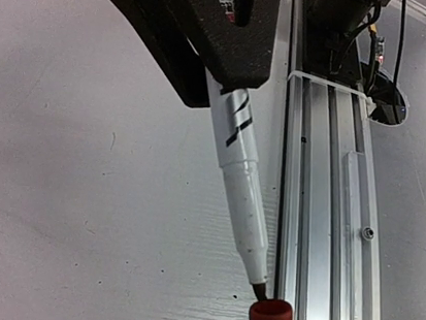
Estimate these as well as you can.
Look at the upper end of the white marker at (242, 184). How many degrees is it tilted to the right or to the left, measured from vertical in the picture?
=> Left by 9 degrees
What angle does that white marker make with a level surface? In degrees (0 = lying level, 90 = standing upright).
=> 21 degrees
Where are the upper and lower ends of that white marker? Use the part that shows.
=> (226, 69) and (261, 299)
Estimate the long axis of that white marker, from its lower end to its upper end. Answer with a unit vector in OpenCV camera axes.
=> [-0.14, -0.98, 0.12]
